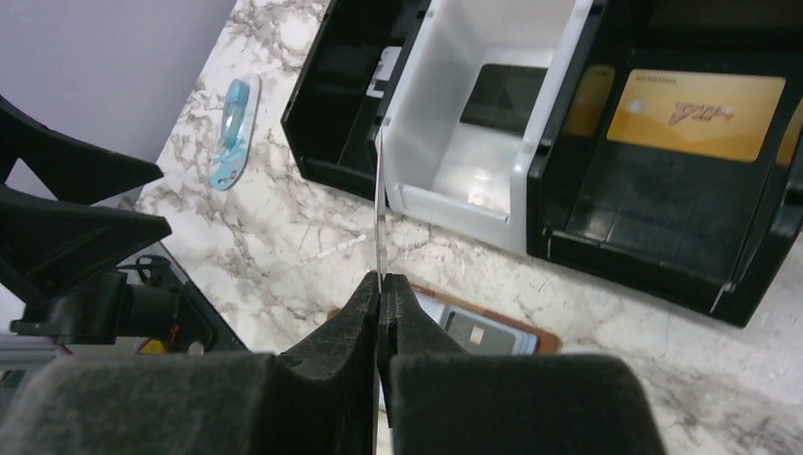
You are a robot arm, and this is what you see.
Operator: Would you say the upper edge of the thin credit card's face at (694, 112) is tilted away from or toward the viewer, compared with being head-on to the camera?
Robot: Away
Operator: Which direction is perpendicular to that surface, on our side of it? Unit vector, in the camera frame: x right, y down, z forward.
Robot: [-0.53, -0.23, -0.82]
